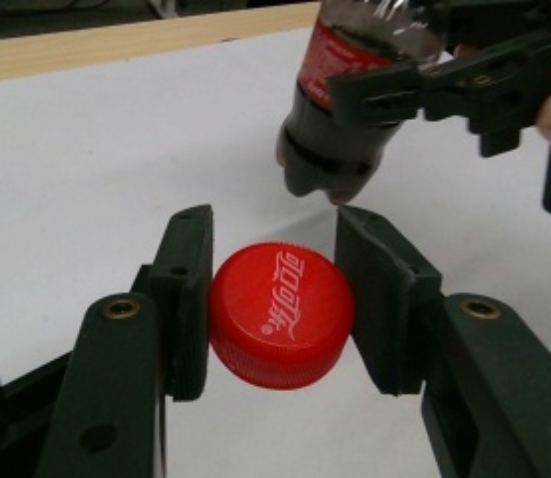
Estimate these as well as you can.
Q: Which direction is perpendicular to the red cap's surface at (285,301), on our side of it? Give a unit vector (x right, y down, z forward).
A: [0.19, -0.66, -0.72]
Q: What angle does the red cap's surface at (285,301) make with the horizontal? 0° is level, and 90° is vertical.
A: 5°.
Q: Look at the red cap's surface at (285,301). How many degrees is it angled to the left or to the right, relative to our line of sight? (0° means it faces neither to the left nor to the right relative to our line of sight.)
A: Right by 15°.
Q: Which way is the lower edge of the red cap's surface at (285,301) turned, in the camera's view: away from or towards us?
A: Towards.
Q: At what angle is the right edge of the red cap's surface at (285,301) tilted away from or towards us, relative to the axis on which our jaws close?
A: Away by 8°.
